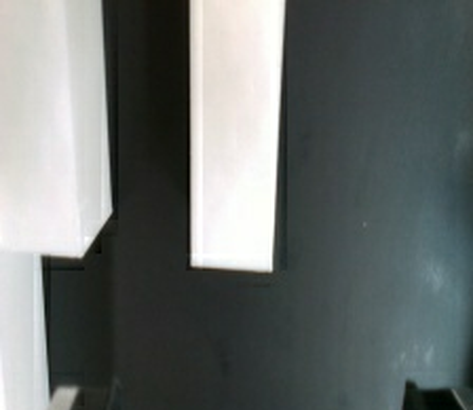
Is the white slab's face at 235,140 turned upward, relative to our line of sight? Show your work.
Normal (right, down, forward): (-0.03, 0.27, -0.96)
Result: No.
